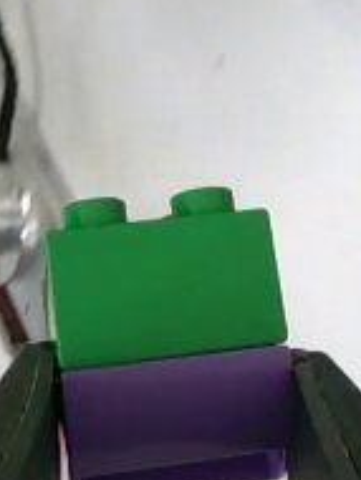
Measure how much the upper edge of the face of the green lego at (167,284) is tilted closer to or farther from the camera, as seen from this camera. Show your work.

Normal (right, down, forward): [0.09, -0.20, -0.98]
Result: Farther from the camera by 9°

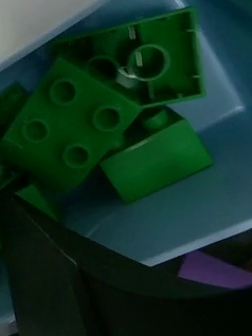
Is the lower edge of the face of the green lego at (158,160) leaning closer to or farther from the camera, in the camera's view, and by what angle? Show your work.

Normal (right, down, forward): [0.11, 0.22, -0.97]
Result: Farther from the camera by 12°

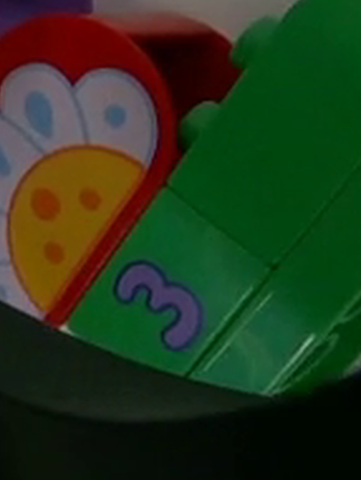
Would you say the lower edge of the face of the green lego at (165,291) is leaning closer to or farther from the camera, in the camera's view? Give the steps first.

Normal (right, down, forward): [-0.46, 0.15, -0.87]
Result: Farther from the camera

